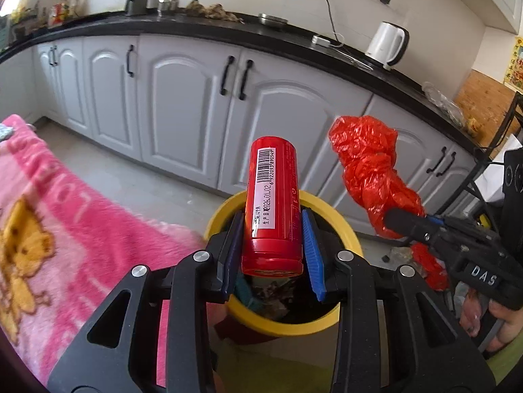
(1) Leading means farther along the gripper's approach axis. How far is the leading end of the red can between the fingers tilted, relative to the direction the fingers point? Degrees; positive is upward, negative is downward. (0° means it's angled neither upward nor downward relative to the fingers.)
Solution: 37
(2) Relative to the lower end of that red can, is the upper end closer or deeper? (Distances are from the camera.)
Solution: deeper
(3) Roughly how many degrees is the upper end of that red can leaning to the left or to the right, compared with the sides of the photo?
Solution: 1° left
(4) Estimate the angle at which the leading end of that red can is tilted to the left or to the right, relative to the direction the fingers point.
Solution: 1° left
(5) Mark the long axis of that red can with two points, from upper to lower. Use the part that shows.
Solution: [271, 136] and [274, 277]
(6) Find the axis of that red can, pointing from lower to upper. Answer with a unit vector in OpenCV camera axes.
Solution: x=0.01, y=-0.87, z=0.50
